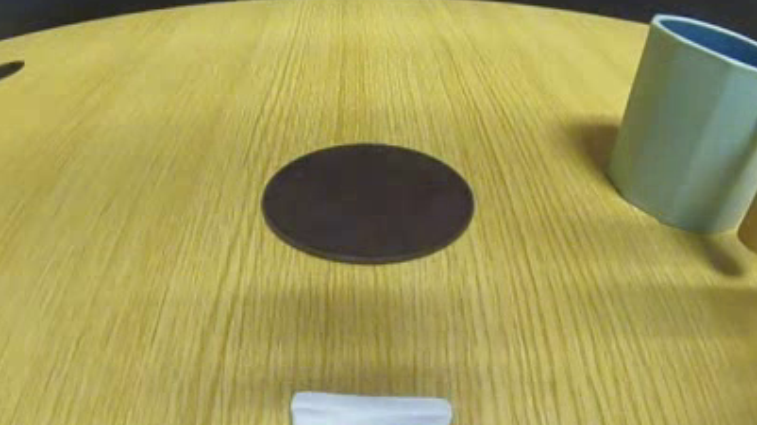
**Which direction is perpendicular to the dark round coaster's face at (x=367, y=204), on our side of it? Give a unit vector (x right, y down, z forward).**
x=0.02, y=-0.78, z=-0.63

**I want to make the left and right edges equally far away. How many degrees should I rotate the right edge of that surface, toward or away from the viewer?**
Turn it toward the viewer by 1 degree.

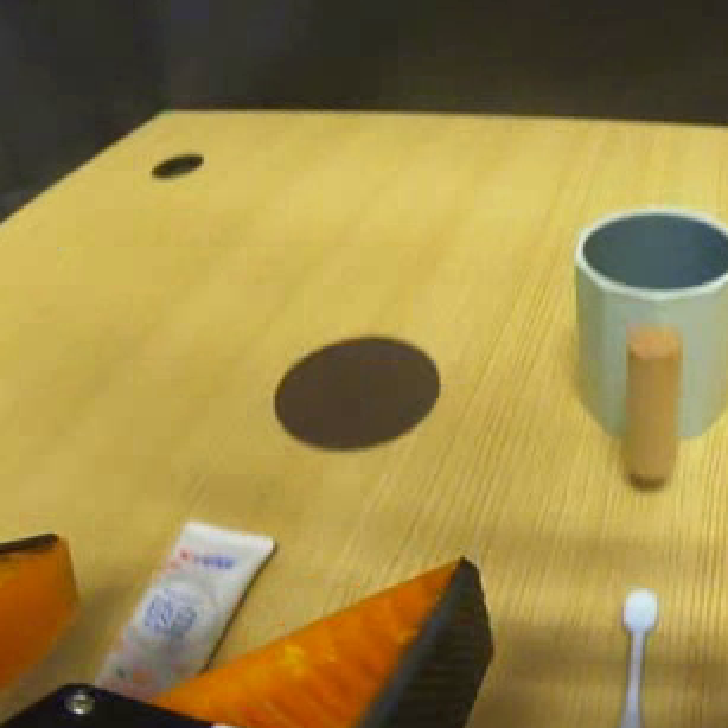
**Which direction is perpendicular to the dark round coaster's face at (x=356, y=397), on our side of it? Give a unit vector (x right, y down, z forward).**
x=-0.21, y=-0.72, z=-0.67

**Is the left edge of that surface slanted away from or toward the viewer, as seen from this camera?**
Away.

